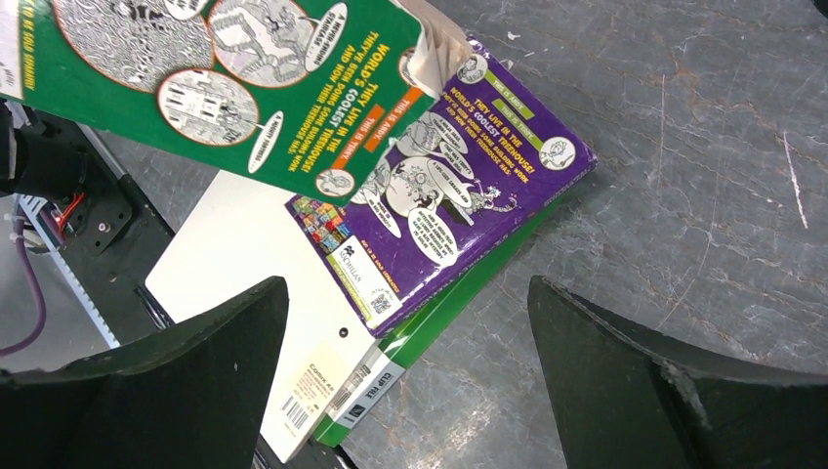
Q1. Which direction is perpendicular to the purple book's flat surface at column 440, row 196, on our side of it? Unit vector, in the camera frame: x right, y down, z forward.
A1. (-0.32, -0.18, -0.93)

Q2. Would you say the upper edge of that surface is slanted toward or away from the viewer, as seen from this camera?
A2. Away.

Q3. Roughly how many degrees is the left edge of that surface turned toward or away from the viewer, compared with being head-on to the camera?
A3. Away by 16 deg.

